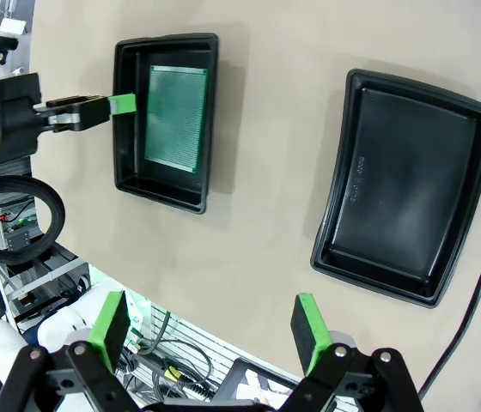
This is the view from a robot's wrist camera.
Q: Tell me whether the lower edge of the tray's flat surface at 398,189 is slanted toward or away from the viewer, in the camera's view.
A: away from the viewer
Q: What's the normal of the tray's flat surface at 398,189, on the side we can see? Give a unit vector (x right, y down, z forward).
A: (-0.45, 0.27, -0.85)
